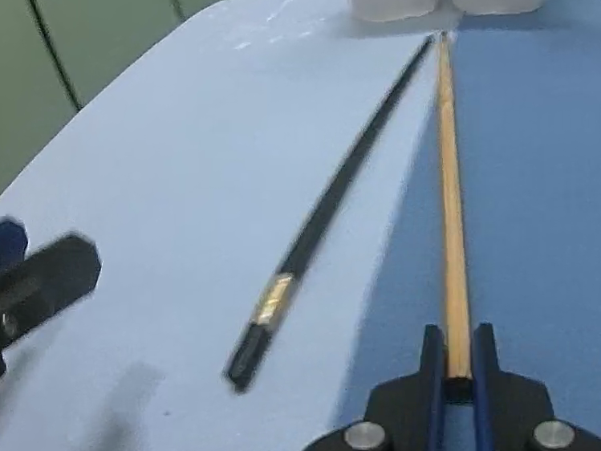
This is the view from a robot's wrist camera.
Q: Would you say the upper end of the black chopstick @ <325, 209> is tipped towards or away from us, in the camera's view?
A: away from us
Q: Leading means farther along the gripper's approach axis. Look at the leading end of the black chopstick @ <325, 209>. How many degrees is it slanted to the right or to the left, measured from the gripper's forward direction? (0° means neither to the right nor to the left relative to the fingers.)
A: 13 degrees to the right
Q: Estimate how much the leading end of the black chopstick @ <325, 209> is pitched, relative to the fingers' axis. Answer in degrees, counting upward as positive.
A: 29
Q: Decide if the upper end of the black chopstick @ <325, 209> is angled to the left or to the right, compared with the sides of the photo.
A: to the right
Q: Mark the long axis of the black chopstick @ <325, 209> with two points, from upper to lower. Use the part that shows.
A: <431, 36> and <232, 389>
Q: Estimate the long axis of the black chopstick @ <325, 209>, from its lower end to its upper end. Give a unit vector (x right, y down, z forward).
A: x=0.41, y=-0.68, z=0.61
